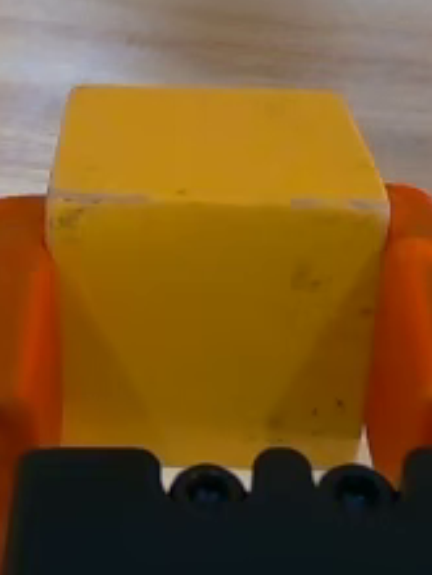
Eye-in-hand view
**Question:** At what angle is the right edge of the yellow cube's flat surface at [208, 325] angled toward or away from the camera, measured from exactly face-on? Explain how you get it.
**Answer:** Normal (right, down, forward): (0.03, 0.55, -0.84)
Result: away by 1°

